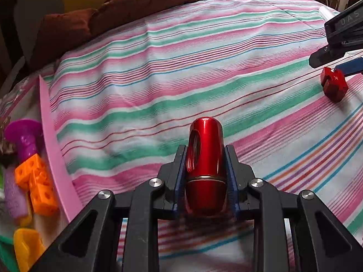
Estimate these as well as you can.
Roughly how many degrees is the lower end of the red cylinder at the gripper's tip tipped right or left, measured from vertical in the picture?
right by 2 deg
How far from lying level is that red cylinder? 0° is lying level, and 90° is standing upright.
6 deg
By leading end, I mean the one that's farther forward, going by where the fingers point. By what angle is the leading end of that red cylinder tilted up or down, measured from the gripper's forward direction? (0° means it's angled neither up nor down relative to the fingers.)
up by 29 deg
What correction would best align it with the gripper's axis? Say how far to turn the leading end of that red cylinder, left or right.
turn it right by 2 deg
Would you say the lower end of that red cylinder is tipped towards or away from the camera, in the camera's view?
towards
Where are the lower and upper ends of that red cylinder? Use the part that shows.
[207, 215] and [203, 116]
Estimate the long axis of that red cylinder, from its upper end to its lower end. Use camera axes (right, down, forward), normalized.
[-0.06, 0.81, -0.58]
